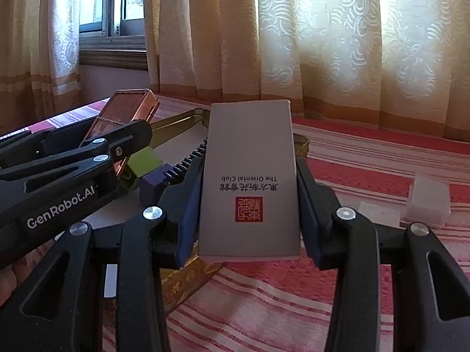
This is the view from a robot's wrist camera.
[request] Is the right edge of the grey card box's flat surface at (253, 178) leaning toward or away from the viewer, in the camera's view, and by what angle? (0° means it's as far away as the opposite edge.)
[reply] 3 deg toward
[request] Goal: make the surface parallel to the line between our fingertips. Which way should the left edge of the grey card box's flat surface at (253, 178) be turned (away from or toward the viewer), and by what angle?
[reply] turn it 5 deg toward the viewer
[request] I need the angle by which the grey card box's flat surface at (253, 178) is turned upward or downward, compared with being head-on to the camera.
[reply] 22 deg up
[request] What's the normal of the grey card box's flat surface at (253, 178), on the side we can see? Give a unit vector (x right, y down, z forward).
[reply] [-0.11, -0.38, -0.92]
